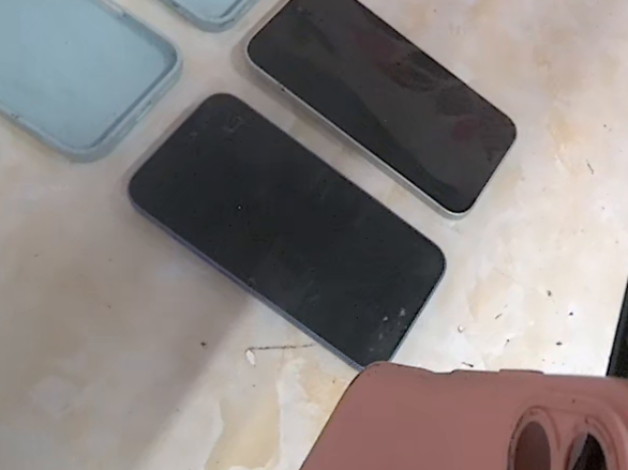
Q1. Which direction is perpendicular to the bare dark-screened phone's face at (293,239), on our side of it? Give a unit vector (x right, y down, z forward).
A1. [0.09, -0.35, -0.93]

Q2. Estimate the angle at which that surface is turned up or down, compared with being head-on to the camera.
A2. up by 21°

